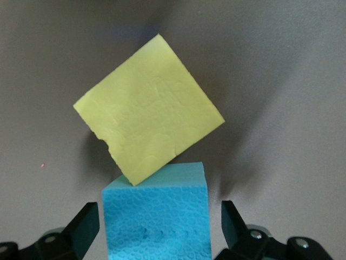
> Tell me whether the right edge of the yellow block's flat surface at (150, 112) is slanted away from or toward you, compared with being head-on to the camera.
Toward me.
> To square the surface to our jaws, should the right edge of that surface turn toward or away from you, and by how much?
Turn it 6 deg away from me.
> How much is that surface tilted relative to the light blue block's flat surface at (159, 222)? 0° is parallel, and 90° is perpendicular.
1 deg.
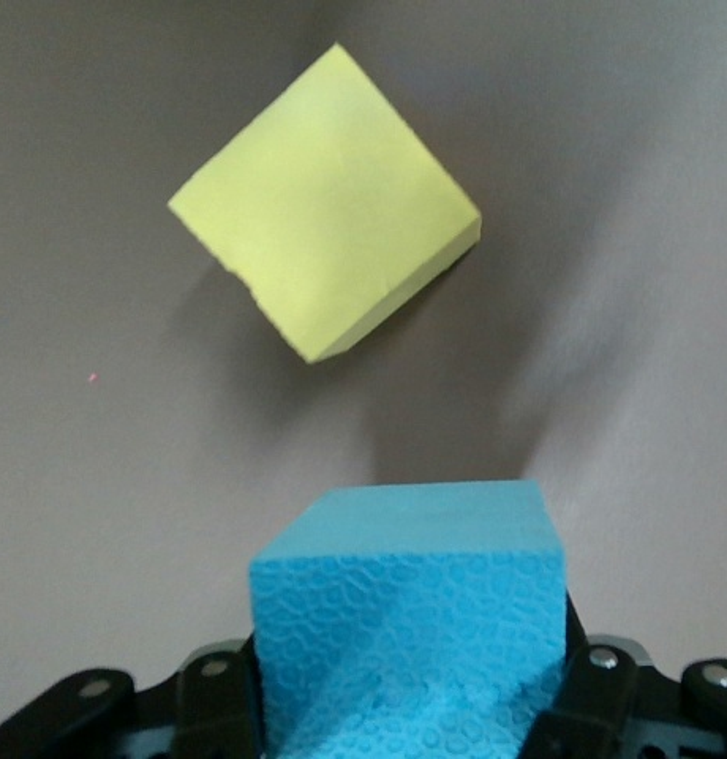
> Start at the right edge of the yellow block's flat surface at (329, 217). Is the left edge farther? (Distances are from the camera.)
Yes.
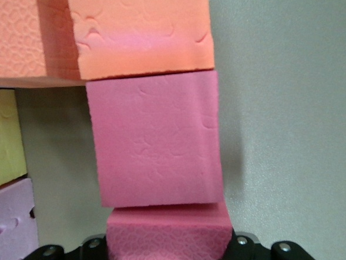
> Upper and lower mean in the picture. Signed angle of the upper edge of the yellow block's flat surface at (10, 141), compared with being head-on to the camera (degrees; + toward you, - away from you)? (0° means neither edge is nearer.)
0
